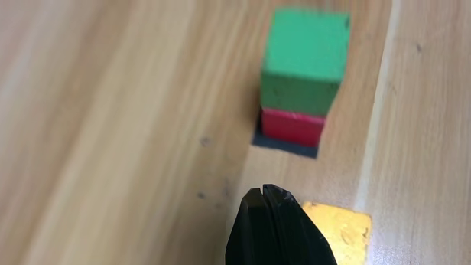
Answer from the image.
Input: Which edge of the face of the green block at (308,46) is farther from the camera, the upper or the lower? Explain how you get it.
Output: Normal (right, down, forward): x=-0.07, y=-0.41, z=-0.91
Result: the upper edge
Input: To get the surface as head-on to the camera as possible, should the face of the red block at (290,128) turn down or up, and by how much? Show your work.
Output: Normal (right, down, forward): x=-0.25, y=0.88, z=-0.41
Result: turn it 62° up
